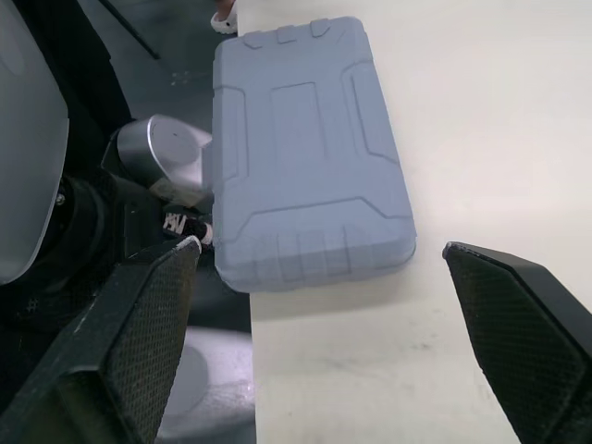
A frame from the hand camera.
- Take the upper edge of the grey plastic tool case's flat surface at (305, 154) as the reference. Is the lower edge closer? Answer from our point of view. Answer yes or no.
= Yes
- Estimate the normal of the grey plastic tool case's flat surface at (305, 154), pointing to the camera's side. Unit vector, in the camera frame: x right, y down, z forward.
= x=-0.16, y=-0.37, z=-0.92
